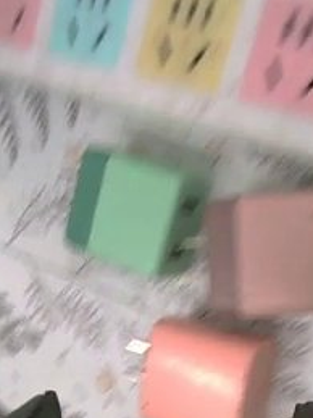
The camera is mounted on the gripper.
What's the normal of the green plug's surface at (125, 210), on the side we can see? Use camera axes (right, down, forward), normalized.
x=-0.48, y=-0.06, z=-0.87

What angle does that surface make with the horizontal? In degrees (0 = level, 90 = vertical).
3 degrees

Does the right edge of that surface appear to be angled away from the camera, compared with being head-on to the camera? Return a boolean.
false

